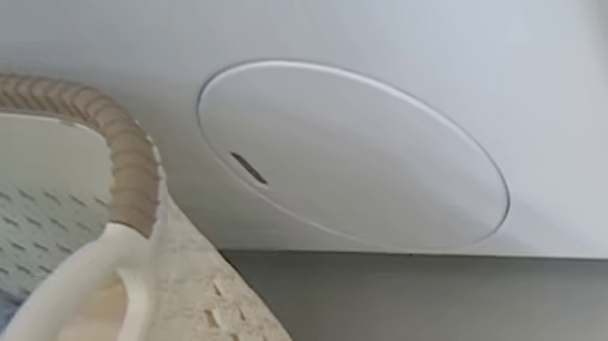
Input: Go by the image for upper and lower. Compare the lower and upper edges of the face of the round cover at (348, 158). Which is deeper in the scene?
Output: lower
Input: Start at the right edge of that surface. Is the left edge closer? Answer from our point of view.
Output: nope
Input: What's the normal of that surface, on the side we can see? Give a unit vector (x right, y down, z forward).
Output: (-0.32, 0.81, -0.50)
